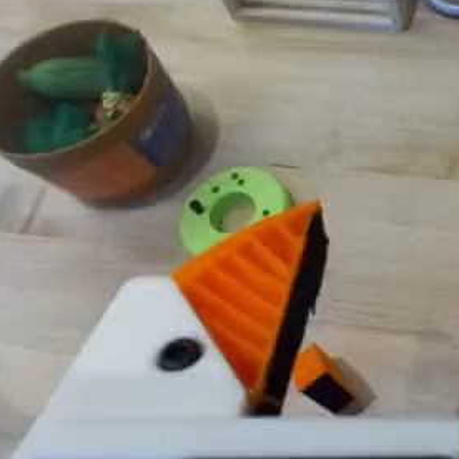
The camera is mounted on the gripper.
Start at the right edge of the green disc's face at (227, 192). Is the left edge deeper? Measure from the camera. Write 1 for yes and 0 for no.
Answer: 1
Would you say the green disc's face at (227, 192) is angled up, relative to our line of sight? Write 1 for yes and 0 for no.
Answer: 1
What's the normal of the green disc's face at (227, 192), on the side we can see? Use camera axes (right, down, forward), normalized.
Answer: x=-0.39, y=-0.43, z=-0.81
